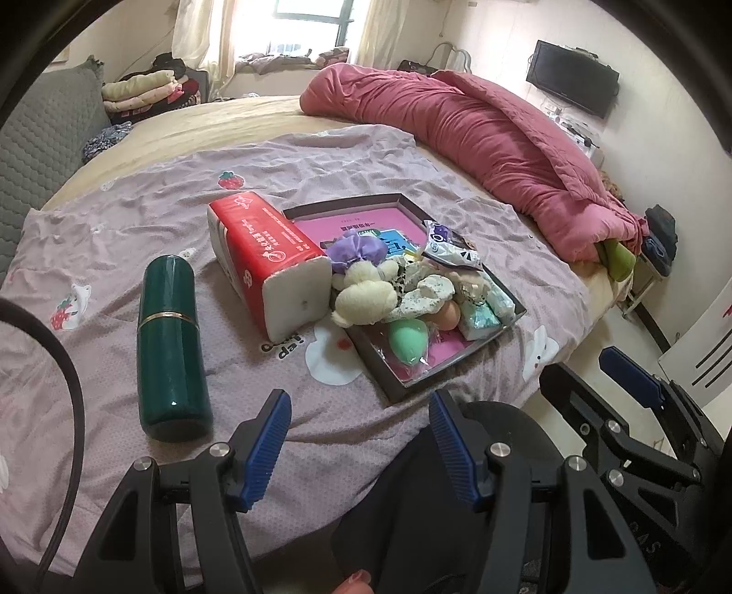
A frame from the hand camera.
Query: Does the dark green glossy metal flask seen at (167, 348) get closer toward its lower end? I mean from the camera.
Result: Yes
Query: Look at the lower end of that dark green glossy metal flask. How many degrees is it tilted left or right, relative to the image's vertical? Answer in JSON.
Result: {"direction": "right", "degrees": 3}
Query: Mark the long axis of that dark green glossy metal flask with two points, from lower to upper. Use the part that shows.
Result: (180, 441) and (169, 255)
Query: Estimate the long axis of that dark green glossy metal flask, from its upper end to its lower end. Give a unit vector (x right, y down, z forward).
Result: x=0.43, y=0.72, z=-0.54
